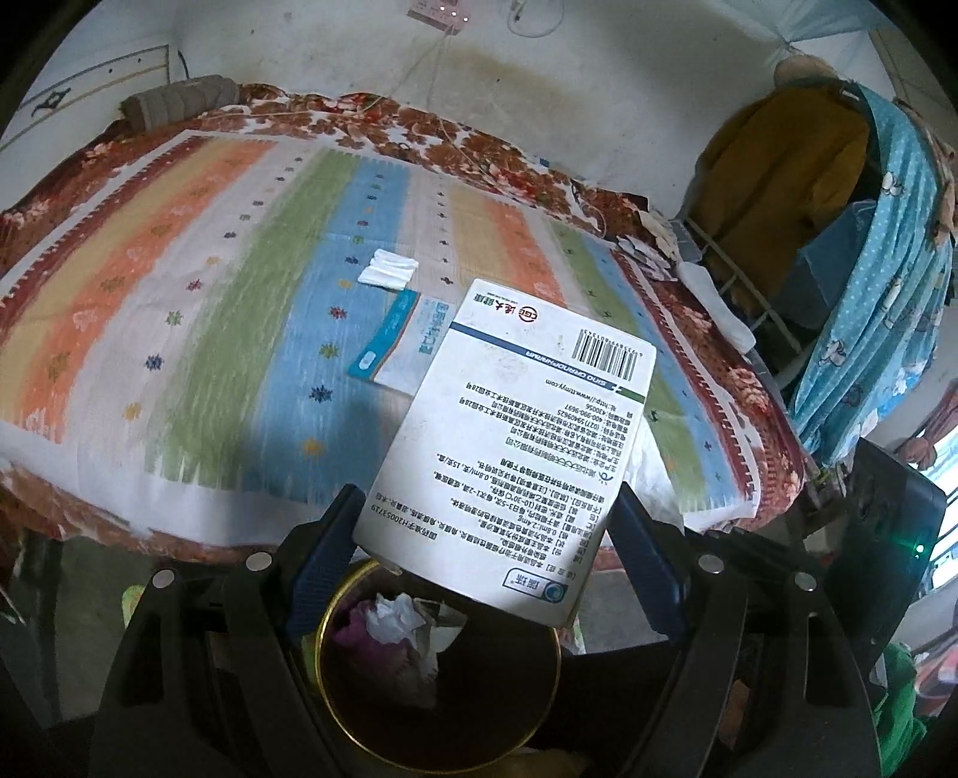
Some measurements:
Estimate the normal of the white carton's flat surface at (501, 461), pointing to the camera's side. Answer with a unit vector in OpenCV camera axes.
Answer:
(-0.03, -0.35, -0.94)
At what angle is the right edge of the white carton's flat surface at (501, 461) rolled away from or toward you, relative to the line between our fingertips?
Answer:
2 deg toward me
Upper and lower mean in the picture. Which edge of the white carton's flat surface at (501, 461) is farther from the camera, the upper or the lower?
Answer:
The upper edge
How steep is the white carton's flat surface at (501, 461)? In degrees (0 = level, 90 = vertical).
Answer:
32 deg
